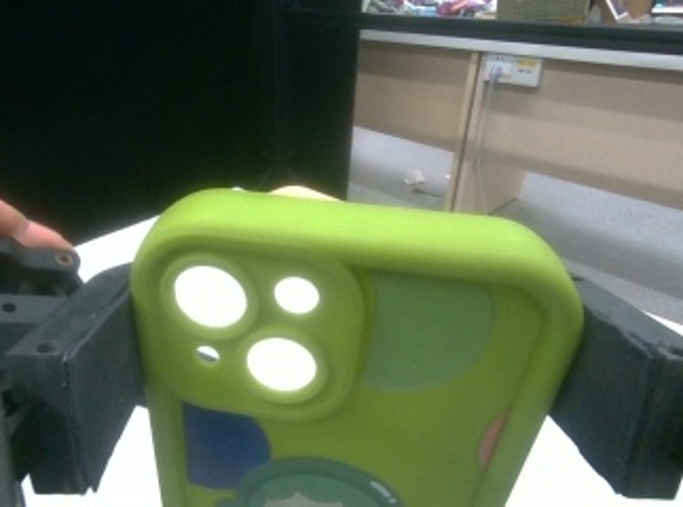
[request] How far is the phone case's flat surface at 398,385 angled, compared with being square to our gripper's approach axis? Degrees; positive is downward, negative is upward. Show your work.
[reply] Normal (right, down, forward): [0.02, 0.37, -0.93]
Fingers: [-0.11, -0.31, 0.95]
Result: 4
